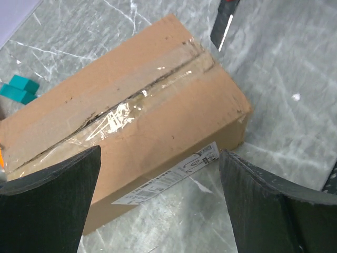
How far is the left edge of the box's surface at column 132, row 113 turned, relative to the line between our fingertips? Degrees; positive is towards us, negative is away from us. -14
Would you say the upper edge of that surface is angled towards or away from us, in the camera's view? Away from us
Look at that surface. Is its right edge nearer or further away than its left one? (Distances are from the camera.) Nearer
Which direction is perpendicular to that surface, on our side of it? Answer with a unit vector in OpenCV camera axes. x=-0.25, y=-0.32, z=-0.91
